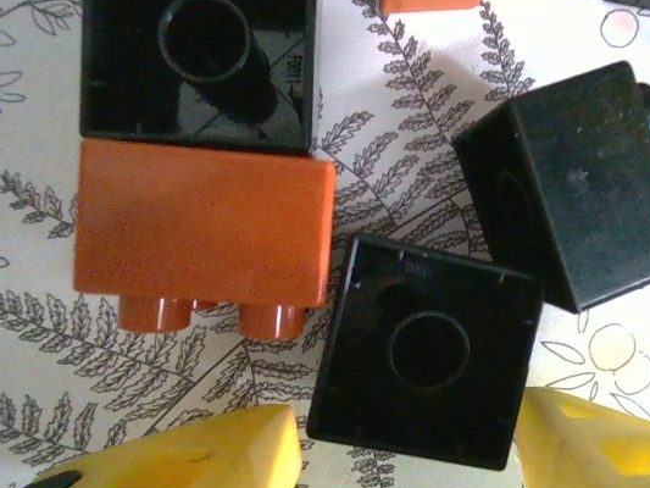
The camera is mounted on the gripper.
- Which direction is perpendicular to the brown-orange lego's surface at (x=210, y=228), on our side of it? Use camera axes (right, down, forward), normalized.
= [-0.03, 0.08, -1.00]
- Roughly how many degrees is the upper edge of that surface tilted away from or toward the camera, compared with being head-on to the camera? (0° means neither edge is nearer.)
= 3° toward
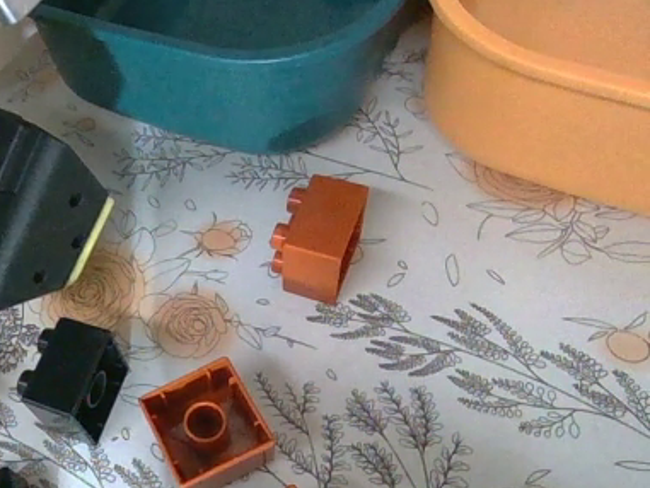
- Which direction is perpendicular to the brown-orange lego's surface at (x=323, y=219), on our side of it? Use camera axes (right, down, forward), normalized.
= [0.06, -0.53, -0.85]
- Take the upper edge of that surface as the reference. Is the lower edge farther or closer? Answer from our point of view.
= closer
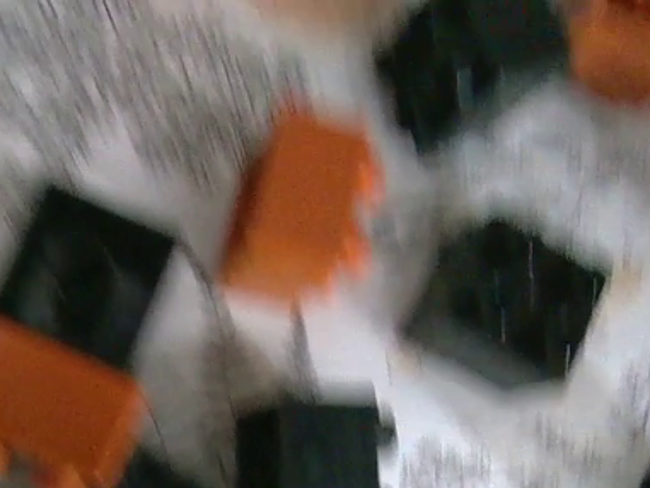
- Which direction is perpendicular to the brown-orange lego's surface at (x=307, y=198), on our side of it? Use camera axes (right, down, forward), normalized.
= [0.34, -0.35, -0.88]
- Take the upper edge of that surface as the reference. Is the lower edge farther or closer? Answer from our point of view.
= closer
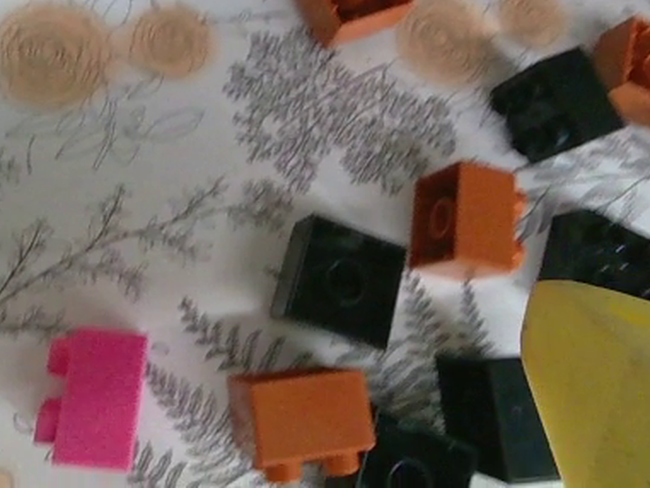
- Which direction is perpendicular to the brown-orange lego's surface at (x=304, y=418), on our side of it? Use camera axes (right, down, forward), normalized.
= [0.31, -0.15, -0.94]
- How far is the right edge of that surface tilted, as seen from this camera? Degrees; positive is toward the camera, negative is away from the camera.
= -16
